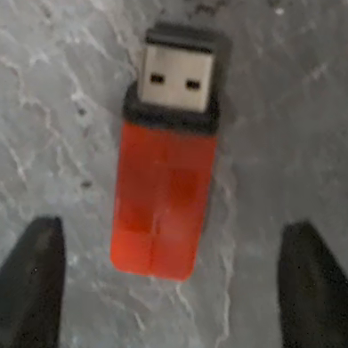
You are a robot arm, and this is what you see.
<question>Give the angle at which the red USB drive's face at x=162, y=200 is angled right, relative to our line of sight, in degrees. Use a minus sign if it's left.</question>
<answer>-7</answer>
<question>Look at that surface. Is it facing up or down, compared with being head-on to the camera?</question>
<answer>down</answer>
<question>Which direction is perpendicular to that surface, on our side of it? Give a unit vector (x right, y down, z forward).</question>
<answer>[-0.07, 0.75, -0.66]</answer>
